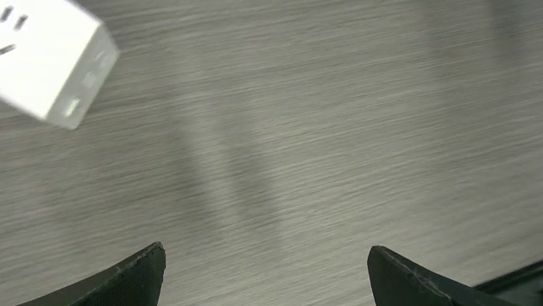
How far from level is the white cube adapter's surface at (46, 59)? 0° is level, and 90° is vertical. 4°
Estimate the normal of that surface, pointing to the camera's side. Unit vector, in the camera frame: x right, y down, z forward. x=0.33, y=-0.04, z=-0.94
